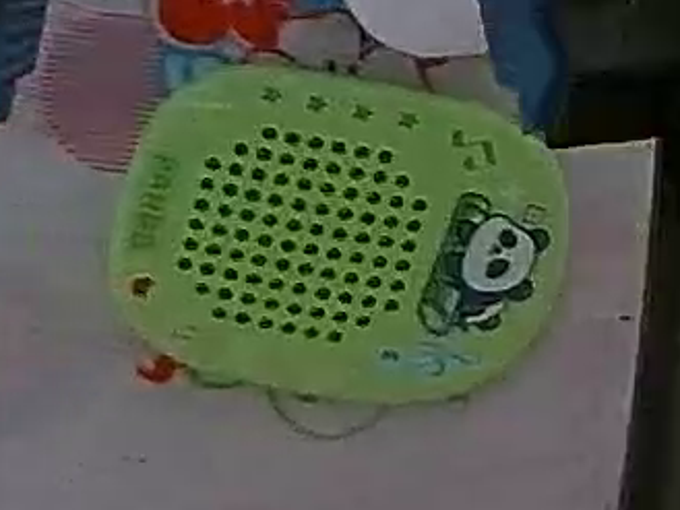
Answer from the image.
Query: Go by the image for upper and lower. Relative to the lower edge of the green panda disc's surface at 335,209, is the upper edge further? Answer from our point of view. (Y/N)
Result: N
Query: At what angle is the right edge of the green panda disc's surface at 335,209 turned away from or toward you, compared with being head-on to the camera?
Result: away by 1°
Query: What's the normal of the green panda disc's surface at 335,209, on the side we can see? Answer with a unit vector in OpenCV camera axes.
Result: (0.02, 0.23, -0.97)
